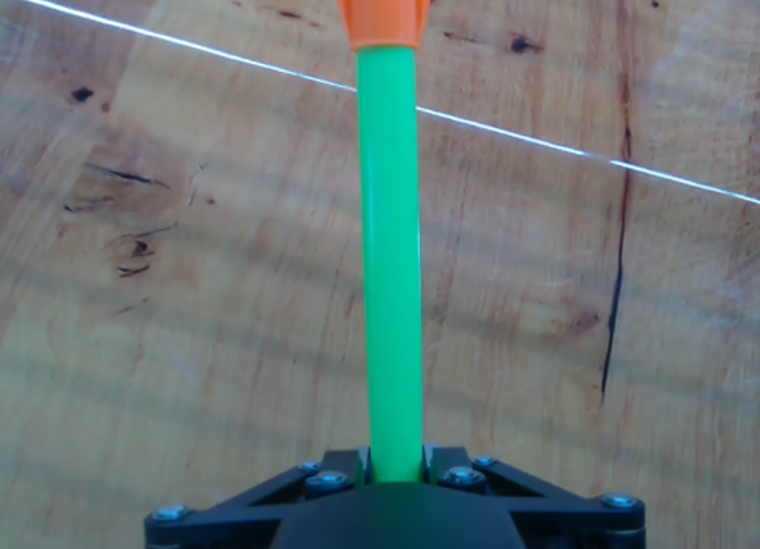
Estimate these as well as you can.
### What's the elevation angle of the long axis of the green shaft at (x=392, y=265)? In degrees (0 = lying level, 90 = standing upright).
23 degrees

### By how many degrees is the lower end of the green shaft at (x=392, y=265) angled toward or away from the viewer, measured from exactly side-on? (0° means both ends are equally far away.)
away by 6 degrees

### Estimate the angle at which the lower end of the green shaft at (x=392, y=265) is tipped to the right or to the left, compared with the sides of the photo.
right by 2 degrees

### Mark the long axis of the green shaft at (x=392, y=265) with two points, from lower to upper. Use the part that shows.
(x=400, y=481) and (x=384, y=47)

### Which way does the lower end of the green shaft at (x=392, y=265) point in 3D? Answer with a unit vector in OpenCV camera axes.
x=0.04, y=0.99, z=0.10

